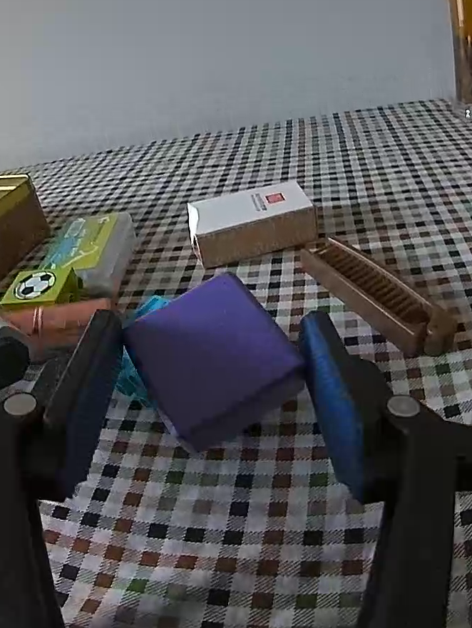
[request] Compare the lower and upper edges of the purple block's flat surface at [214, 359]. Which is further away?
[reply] upper
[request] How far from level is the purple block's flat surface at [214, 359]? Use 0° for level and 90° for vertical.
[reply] 19°
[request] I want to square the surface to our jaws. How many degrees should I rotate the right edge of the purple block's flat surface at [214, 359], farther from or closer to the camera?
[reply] turn it farther from the camera by 10°
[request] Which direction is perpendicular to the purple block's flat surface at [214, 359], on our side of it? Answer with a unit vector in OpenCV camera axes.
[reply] x=-0.13, y=-0.49, z=-0.86
